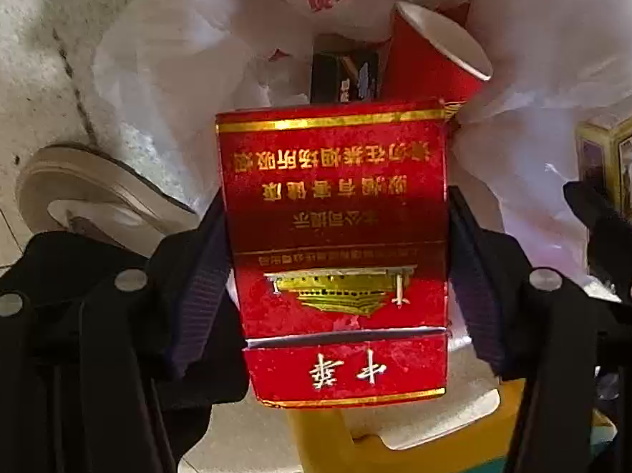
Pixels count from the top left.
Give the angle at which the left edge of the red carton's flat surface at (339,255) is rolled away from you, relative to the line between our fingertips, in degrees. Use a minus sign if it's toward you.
1
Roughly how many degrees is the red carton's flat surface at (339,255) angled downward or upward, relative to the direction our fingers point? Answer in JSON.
{"direction": "up", "degrees": 16}
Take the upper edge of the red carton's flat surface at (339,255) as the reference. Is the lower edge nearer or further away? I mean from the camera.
further away
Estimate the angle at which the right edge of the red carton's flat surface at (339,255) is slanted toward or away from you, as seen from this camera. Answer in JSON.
{"direction": "none", "degrees": 0}
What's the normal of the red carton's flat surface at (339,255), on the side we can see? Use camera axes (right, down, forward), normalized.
(-0.06, 0.32, -0.94)
